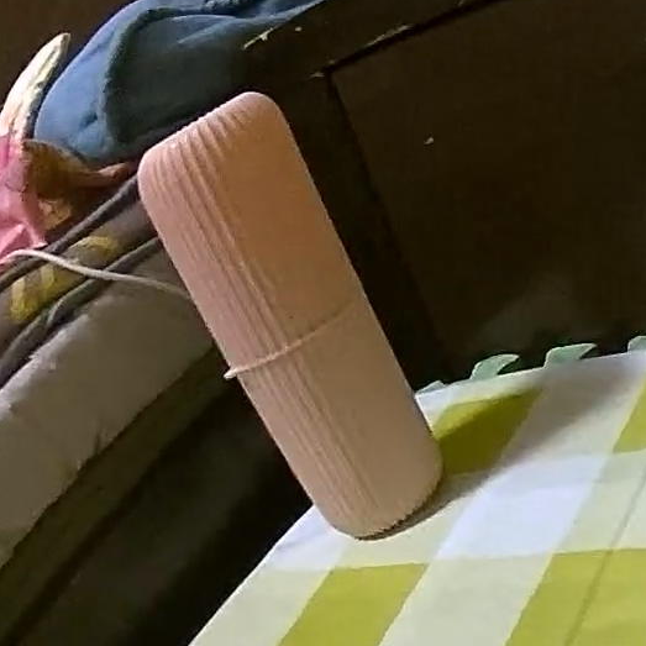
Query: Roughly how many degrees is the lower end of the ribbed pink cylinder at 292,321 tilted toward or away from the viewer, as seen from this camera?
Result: 14° away.
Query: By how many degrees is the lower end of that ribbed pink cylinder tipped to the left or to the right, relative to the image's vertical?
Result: 27° right.
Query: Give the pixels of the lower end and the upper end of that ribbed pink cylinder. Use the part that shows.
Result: 402,521 and 195,121
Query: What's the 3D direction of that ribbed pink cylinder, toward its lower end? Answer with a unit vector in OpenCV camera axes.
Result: x=0.47, y=0.85, z=0.25
